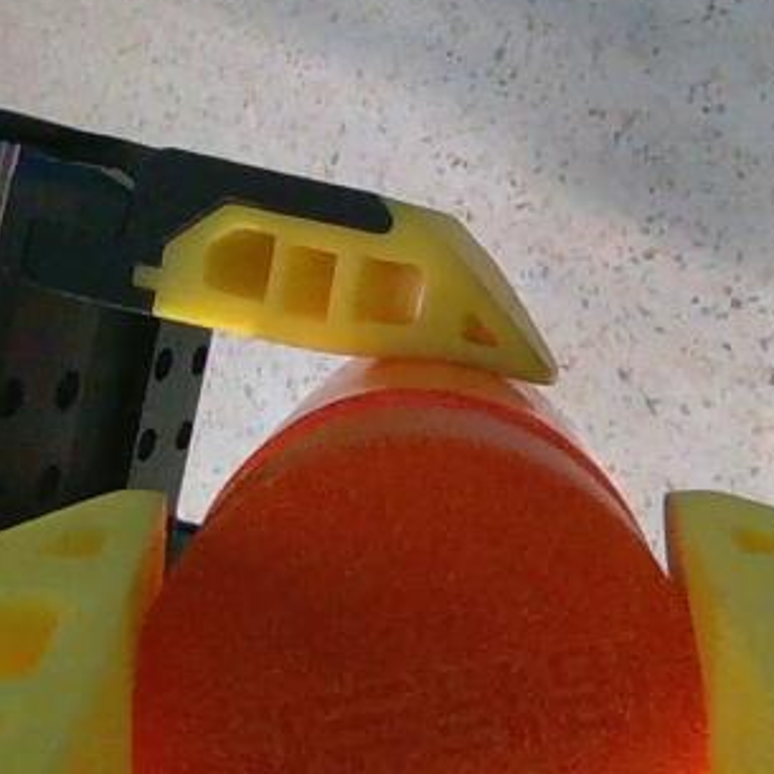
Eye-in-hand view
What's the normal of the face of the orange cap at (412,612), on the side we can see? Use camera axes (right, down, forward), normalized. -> [-0.02, 0.04, -1.00]
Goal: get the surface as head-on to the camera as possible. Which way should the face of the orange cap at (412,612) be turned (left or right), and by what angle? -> 0°.
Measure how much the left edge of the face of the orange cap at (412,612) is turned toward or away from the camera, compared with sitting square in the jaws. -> 1° toward.
